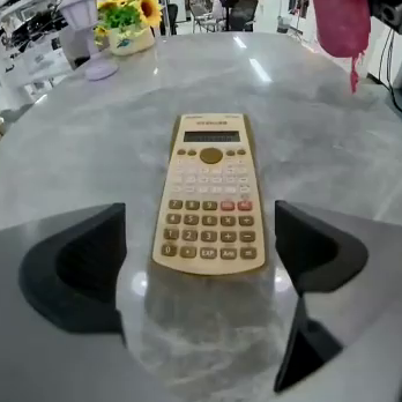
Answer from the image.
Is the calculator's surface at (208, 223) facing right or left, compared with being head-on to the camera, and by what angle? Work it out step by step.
Normal (right, down, forward): [-0.05, -0.39, -0.92]
Result: Left by 1°

